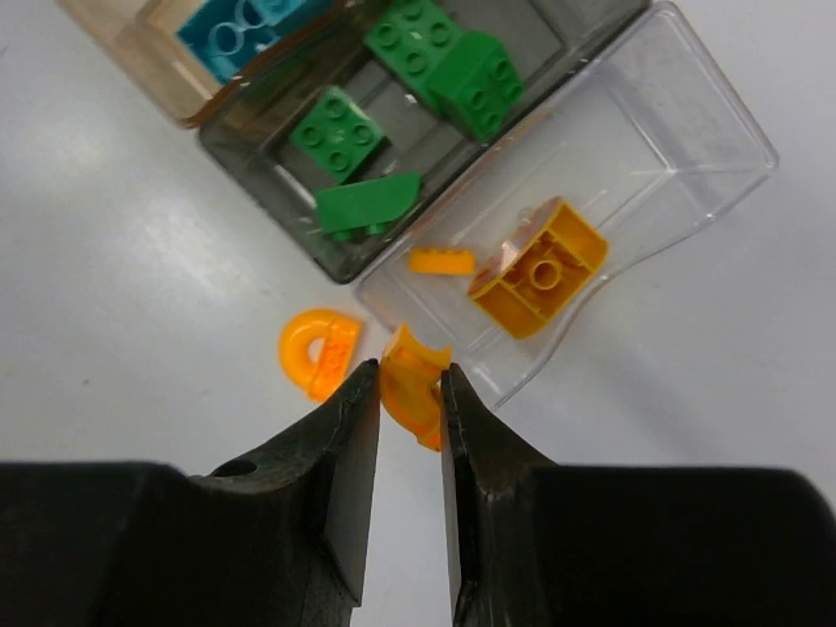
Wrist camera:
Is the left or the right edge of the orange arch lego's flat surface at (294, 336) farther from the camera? the left edge
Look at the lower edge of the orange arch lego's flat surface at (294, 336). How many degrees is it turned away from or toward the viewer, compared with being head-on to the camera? away from the viewer by 12 deg
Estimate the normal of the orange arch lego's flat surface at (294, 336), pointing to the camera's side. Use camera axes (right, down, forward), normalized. (-0.15, 0.15, -0.98)
